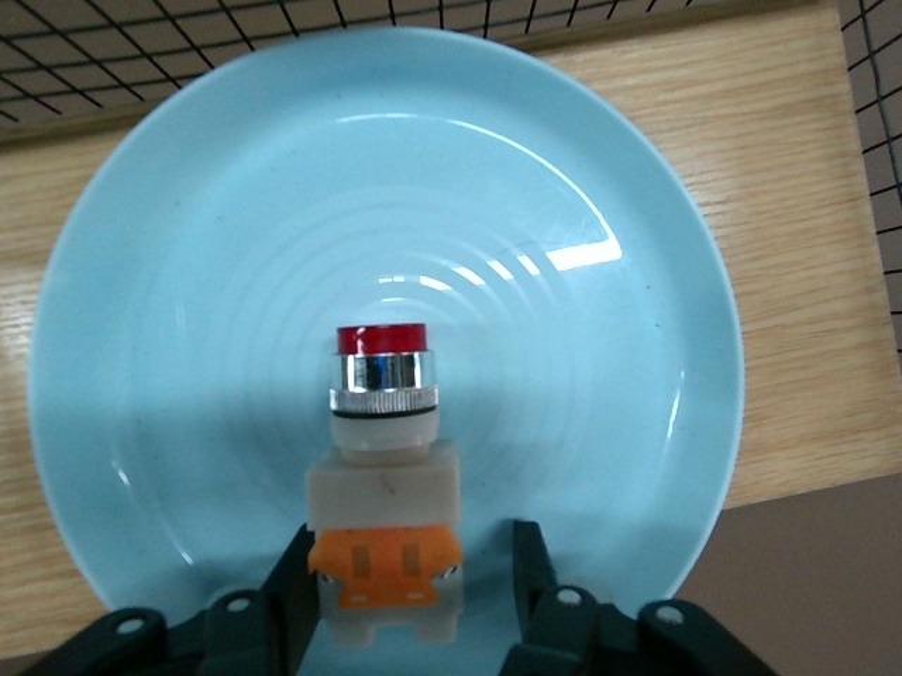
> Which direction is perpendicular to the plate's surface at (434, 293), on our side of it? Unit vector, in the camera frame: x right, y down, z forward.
[0.05, 0.01, -1.00]
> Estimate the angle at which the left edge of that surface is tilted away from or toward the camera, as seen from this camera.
toward by 1°
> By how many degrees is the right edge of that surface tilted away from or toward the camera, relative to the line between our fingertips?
away by 4°
